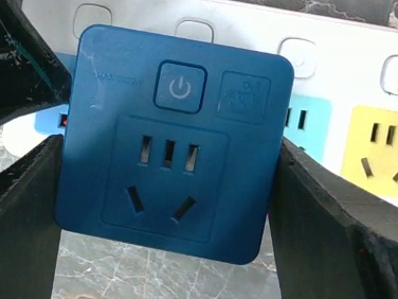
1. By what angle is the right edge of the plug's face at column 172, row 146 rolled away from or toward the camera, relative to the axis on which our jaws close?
Toward by 3°.
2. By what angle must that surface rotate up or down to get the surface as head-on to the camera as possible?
Turn it up by 10°.
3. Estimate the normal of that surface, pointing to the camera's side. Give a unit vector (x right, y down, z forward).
x=0.01, y=0.18, z=-0.98
